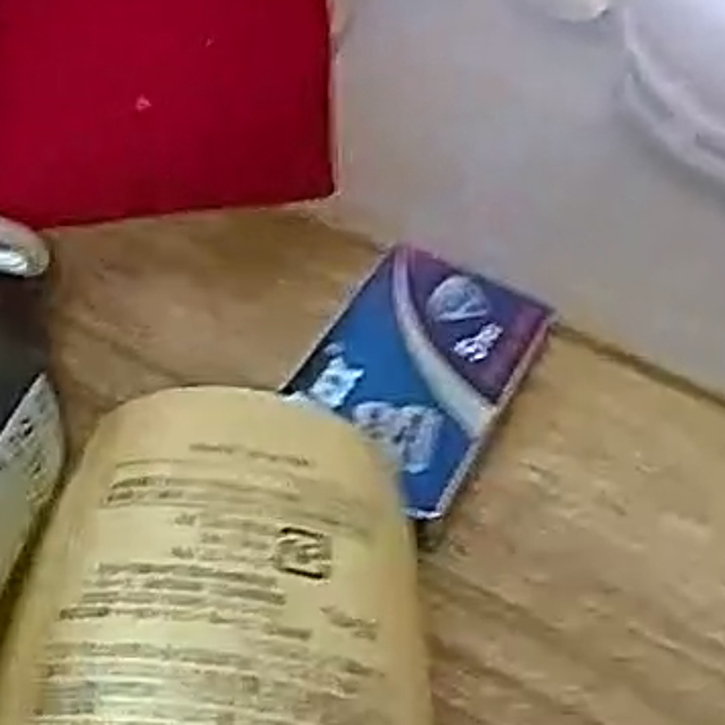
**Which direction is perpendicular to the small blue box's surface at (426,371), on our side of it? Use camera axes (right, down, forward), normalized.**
(0.14, -0.69, -0.71)

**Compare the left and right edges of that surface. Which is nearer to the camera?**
Left

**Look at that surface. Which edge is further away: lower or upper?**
Upper

